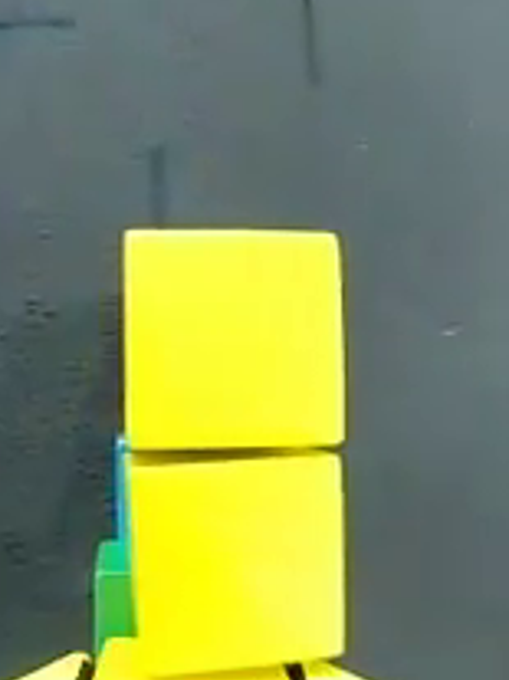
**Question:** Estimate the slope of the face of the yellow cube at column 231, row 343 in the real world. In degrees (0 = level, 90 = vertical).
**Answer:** 1°

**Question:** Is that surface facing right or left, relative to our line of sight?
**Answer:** right

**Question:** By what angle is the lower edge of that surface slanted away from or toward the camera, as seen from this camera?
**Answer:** 5° toward

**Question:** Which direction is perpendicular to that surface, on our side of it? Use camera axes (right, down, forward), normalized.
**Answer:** (0.18, -0.09, -0.98)

